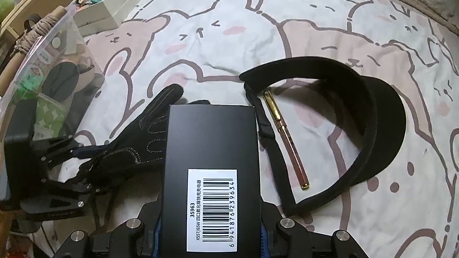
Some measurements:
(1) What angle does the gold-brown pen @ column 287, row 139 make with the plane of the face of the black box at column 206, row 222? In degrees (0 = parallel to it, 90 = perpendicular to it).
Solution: 7 degrees
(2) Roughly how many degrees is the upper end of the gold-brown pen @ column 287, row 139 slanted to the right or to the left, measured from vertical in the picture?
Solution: 23 degrees left
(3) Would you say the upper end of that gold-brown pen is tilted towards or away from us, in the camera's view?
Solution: away
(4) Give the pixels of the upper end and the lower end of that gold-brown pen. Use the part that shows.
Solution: column 264, row 91 and column 306, row 189
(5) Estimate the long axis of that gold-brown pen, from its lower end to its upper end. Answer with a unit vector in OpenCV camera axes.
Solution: x=-0.29, y=-0.86, z=0.43
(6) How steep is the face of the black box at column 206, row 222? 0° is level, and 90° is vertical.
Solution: 18 degrees
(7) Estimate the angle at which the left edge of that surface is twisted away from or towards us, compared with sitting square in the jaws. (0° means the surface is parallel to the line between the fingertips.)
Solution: 2 degrees towards
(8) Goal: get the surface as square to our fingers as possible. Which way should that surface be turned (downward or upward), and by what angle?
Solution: turn it 34 degrees down
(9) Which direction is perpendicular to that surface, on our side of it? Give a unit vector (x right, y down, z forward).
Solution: x=0.14, y=-0.37, z=-0.92
